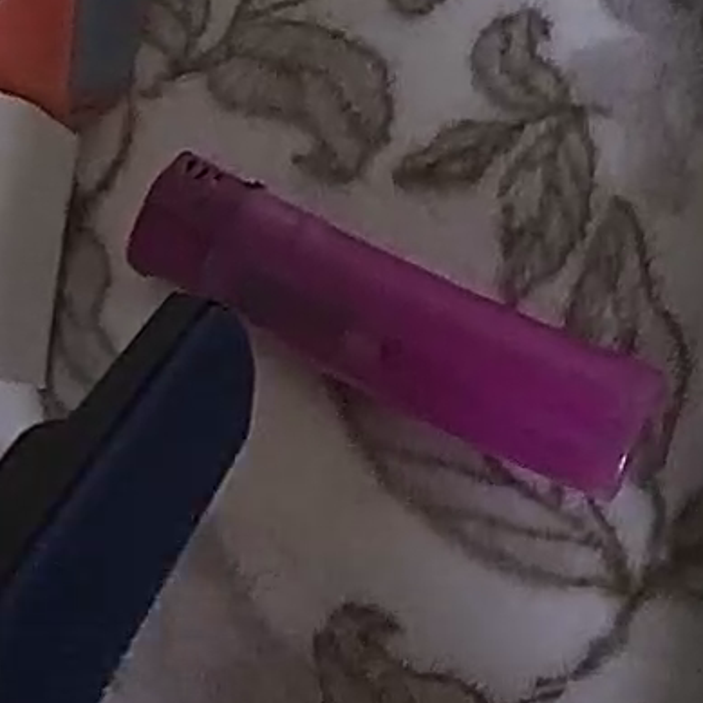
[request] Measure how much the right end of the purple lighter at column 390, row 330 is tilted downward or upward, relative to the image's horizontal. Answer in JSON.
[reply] {"direction": "down", "degrees": 28}
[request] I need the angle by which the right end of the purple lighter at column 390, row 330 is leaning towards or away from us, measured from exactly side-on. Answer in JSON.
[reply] {"direction": "towards", "degrees": 19}
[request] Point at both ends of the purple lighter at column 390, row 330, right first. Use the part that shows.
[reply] column 641, row 450 and column 148, row 193
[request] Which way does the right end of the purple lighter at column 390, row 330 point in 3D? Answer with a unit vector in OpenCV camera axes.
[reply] x=0.84, y=0.44, z=-0.32
